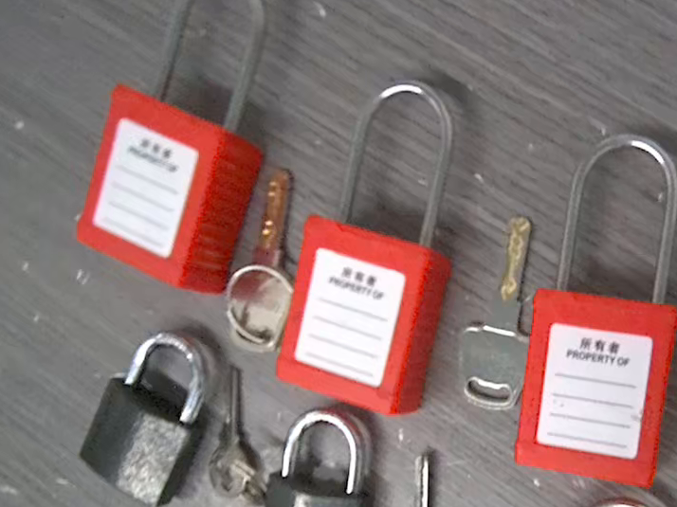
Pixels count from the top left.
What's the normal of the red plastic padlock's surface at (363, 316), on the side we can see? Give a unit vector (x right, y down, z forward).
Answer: [-0.46, -0.15, -0.88]
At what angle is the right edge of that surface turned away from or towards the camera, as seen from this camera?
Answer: 25 degrees towards the camera
